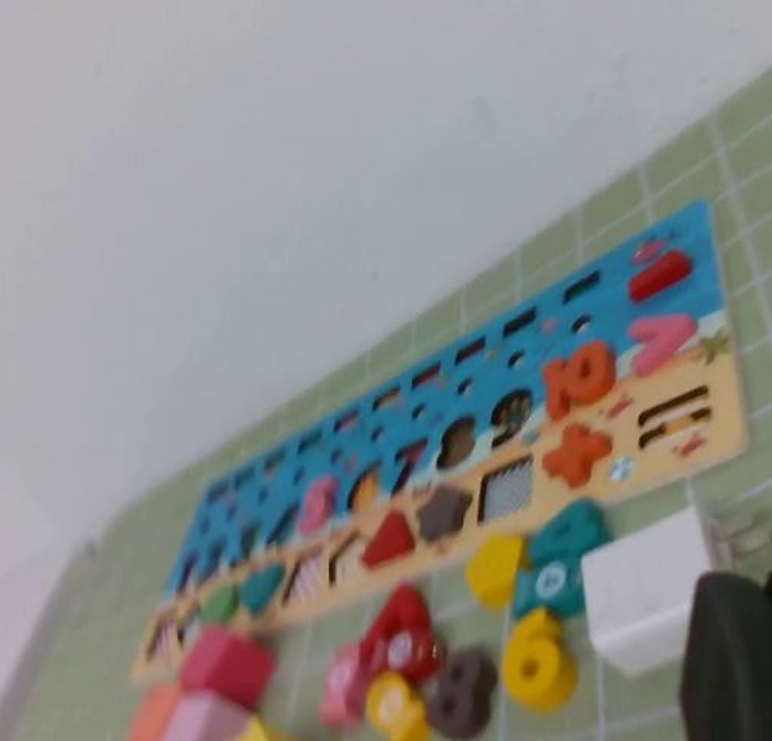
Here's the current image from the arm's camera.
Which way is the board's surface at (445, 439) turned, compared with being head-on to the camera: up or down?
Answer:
Up
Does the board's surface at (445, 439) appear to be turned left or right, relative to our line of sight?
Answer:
Left
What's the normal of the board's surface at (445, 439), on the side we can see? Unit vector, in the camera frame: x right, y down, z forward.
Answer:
x=-0.70, y=-0.58, z=-0.43
